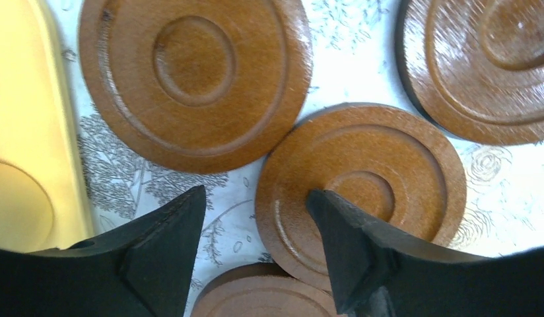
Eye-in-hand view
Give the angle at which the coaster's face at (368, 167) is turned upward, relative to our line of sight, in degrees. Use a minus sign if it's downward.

-21

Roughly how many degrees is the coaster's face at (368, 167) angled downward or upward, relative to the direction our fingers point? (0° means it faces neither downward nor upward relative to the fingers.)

30 degrees upward

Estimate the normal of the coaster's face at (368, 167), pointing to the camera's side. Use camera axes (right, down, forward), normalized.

(-0.07, 0.33, -0.94)

